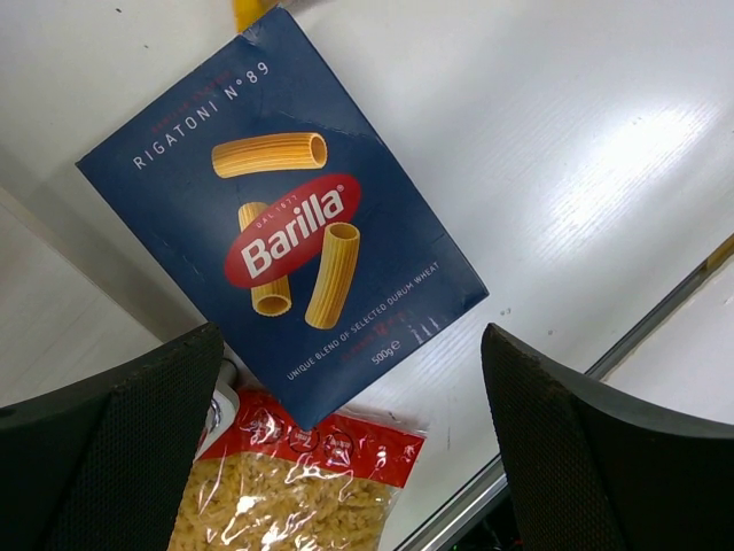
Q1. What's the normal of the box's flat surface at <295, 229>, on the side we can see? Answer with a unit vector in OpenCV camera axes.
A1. (0.08, 0.11, -0.99)

